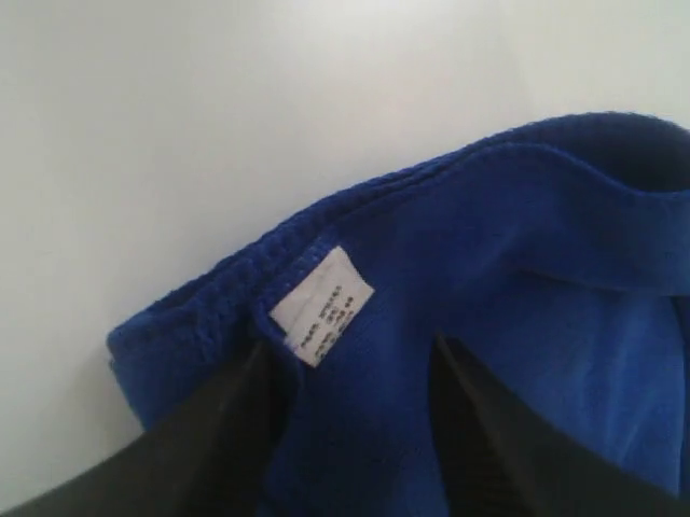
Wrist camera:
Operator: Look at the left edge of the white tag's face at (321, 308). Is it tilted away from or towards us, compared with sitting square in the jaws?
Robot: Towards
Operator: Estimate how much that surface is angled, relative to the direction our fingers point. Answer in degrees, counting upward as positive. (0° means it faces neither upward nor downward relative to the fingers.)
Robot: 14
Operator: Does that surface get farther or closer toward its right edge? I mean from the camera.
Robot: Farther
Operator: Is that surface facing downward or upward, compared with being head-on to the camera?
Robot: Down
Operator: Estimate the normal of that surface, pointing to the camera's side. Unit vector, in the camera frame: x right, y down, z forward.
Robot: (0.65, 0.13, -0.75)
